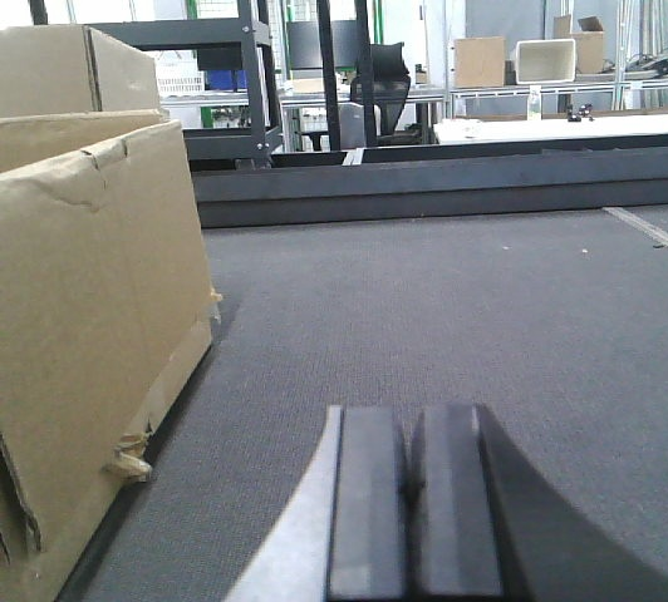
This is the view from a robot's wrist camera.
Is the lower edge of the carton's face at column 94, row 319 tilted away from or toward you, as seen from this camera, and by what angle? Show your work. Normal (right, down, forward): [1.00, -0.05, -0.09]
Result: toward by 5°
